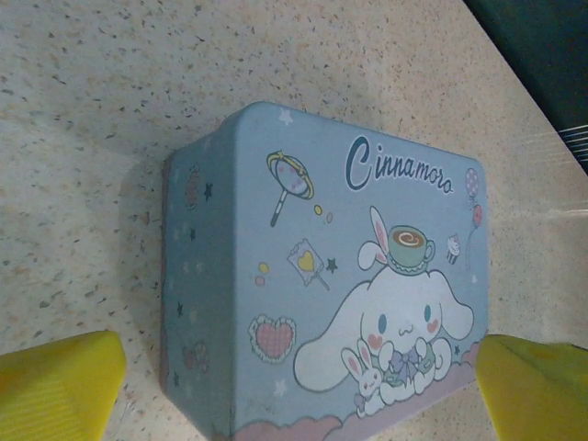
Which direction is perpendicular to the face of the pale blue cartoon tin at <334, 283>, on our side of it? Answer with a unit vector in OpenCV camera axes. x=0.61, y=-0.03, z=-0.79
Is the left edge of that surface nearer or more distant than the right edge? nearer
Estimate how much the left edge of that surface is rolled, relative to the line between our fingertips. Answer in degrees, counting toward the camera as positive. 39
